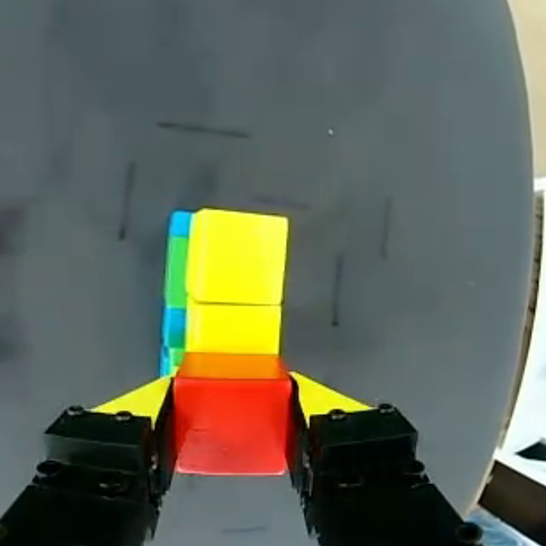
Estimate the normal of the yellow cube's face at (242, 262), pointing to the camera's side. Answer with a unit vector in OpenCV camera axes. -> [0.27, 0.11, -0.96]
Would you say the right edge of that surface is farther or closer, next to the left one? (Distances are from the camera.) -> Farther.
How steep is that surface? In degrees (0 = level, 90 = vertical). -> 3 deg.
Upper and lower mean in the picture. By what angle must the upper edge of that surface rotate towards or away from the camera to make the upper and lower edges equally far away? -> Turn it 5 deg away from the camera.
